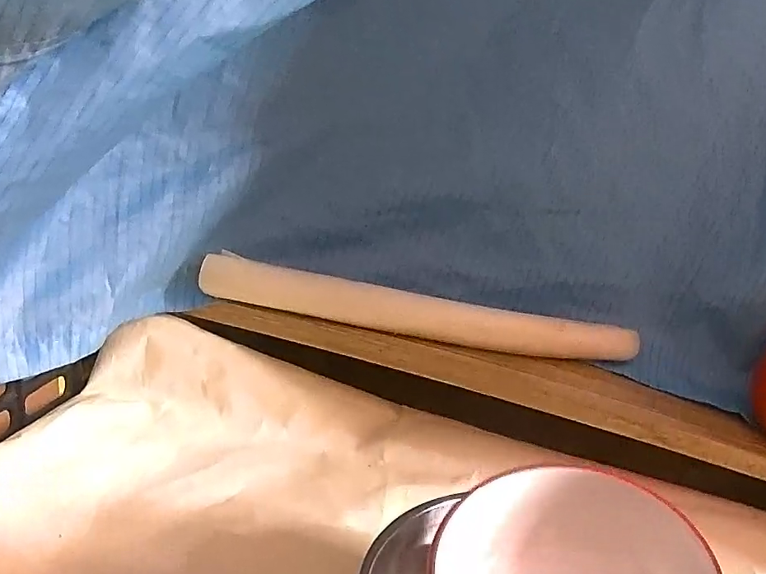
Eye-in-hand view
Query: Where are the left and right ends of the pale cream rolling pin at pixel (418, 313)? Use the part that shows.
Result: (198, 281) and (636, 359)
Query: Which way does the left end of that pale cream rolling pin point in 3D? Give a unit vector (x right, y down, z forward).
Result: (-0.98, -0.18, -0.02)
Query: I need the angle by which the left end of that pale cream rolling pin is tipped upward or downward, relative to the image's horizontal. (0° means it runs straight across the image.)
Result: upward by 10°
